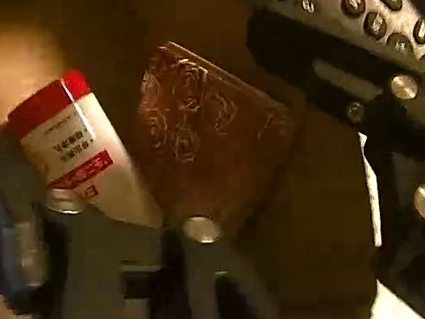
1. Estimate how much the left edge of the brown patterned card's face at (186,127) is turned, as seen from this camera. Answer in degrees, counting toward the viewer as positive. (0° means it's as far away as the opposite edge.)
-28
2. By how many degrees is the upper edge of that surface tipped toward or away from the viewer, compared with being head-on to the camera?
Toward by 18 deg.
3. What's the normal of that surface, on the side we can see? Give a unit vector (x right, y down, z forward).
[-0.40, 0.32, -0.86]
